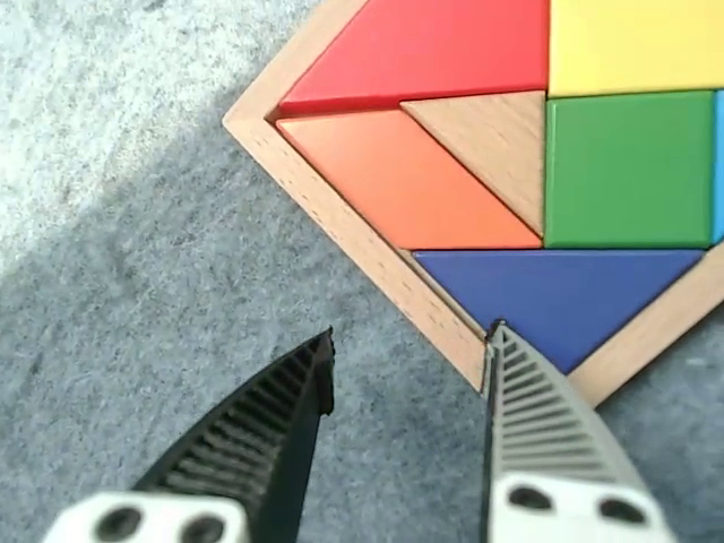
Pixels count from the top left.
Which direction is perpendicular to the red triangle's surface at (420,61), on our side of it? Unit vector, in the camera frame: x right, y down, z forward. (-0.24, 0.03, -0.97)
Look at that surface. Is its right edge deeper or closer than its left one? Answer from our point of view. closer
